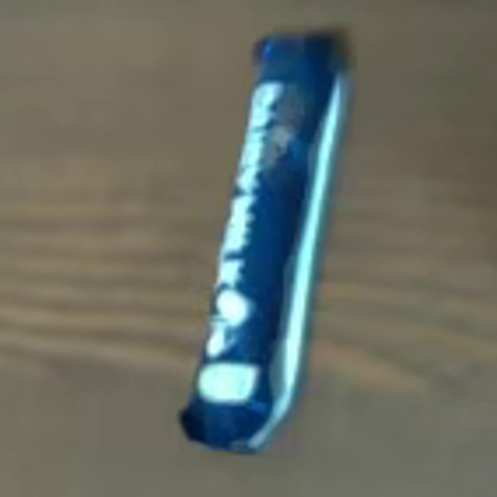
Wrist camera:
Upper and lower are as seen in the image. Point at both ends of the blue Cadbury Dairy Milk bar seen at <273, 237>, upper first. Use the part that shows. <307, 31> and <237, 451>
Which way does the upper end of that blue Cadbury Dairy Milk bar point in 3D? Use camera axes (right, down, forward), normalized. [0.16, -0.95, 0.26]
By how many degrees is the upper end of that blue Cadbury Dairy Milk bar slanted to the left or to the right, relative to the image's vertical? to the right by 9 degrees
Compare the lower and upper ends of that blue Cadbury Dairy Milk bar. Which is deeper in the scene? the upper end
